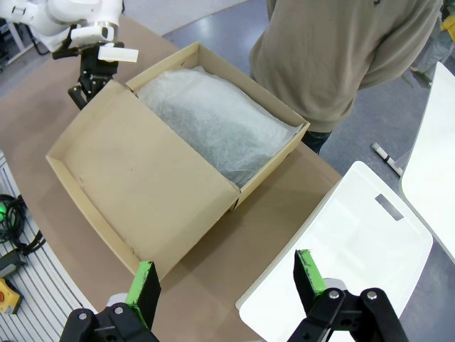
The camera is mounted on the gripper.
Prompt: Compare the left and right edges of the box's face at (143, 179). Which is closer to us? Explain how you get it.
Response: Normal (right, down, forward): x=-0.14, y=-0.18, z=-0.97
Result: the right edge

